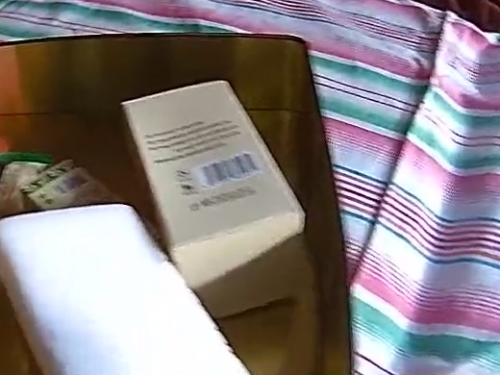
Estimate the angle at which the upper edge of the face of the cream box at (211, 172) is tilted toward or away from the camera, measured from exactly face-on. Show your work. Normal (right, down, forward): (-0.04, -0.70, -0.71)
Result: away by 46 degrees
